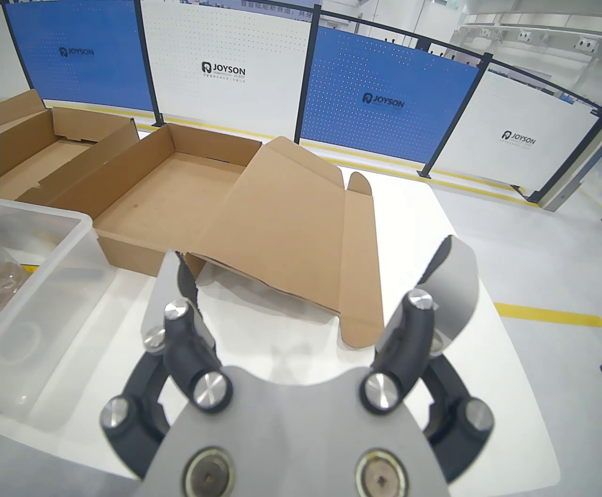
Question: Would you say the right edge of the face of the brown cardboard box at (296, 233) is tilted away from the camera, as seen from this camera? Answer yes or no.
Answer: Yes.

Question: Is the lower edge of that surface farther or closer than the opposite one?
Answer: Closer.

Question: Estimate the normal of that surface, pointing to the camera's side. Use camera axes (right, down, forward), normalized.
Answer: x=0.43, y=-0.57, z=-0.70

